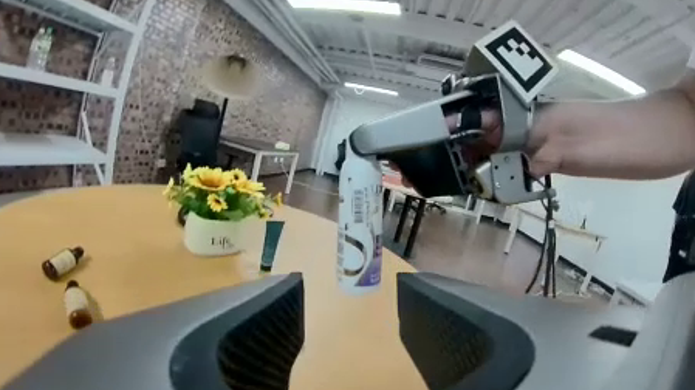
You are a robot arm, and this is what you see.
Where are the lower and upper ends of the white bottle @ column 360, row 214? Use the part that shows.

column 358, row 293 and column 361, row 140

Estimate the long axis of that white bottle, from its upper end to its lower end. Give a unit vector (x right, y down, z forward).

(-0.02, 1.00, 0.03)

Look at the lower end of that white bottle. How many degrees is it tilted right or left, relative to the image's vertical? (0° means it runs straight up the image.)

1° left

